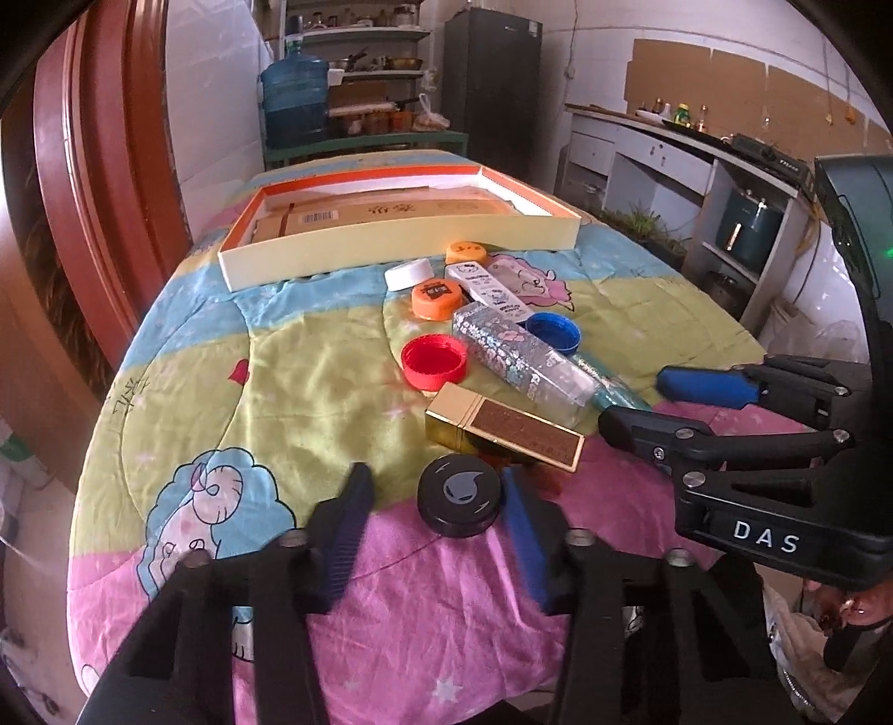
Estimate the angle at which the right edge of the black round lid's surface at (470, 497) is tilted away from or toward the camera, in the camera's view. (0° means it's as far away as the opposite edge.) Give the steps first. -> Normal (right, down, forward): (0.00, -0.73, -0.68)
Result: away by 4°
